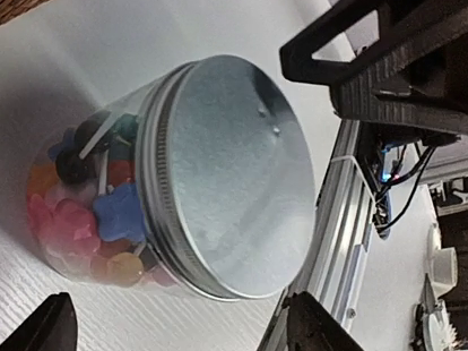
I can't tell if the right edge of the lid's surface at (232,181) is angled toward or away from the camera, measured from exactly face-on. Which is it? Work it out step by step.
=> Normal (right, down, forward): [0.73, -0.18, -0.66]
Result: Away
